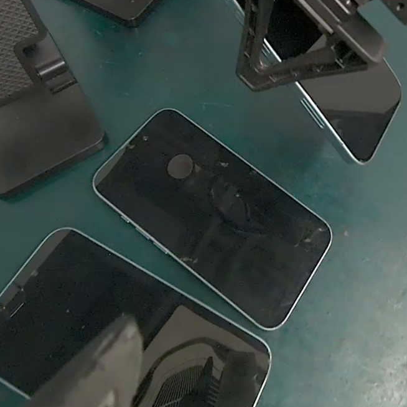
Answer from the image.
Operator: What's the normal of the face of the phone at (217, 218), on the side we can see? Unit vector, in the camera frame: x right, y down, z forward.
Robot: (-0.09, -0.34, -0.94)
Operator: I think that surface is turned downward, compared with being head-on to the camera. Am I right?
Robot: no
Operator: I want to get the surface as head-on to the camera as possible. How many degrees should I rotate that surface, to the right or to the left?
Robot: turn it 4 degrees right
